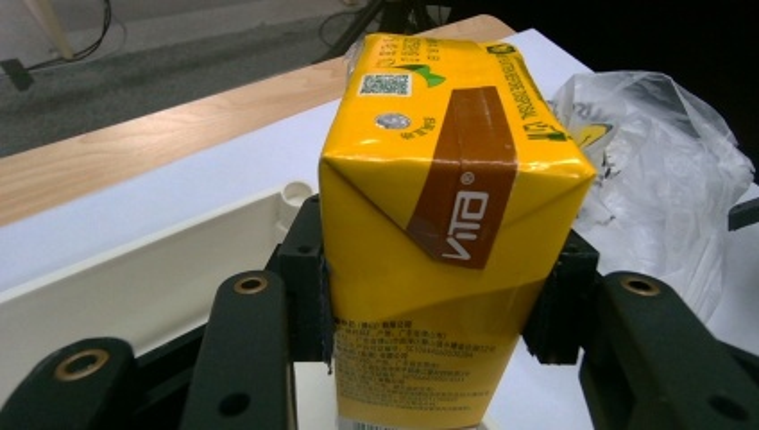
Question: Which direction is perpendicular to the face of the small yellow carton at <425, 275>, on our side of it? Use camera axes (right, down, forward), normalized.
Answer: (-0.05, 0.58, -0.81)

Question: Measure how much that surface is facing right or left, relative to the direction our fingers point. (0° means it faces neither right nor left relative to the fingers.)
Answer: 3° left

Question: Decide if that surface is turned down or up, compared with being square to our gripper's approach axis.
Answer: Down

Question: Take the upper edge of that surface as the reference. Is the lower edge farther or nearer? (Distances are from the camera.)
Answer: Farther

